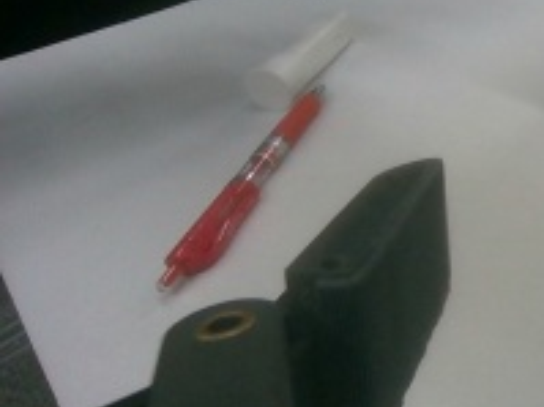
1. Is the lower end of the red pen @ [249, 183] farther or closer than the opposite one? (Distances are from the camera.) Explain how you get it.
Ends: lower [167, 293]; upper [322, 86]
Axis, upper to lower (right, down, forward): [-0.41, 0.68, -0.62]
Result: Closer.
